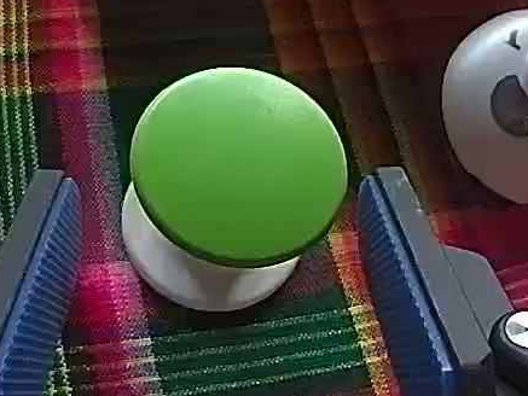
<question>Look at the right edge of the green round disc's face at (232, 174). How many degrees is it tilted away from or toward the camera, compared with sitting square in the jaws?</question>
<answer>away by 7 degrees</answer>
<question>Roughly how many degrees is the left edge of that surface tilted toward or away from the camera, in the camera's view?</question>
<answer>toward by 10 degrees</answer>
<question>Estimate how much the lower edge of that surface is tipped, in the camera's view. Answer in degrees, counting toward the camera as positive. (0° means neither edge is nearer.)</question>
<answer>24</answer>
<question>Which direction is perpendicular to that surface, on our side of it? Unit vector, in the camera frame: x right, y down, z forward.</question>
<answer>x=0.19, y=-0.37, z=-0.91</answer>
